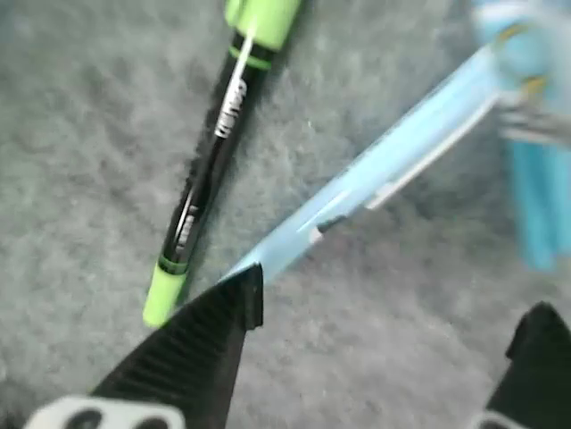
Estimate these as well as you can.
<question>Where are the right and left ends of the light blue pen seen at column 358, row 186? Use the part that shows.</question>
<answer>column 505, row 70 and column 231, row 286</answer>
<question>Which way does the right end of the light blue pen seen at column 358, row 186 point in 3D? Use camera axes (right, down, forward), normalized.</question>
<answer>x=0.72, y=-0.59, z=-0.35</answer>
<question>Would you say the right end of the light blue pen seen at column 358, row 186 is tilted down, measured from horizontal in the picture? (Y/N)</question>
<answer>N</answer>
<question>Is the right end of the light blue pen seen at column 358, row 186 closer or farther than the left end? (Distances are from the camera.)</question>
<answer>Closer</answer>
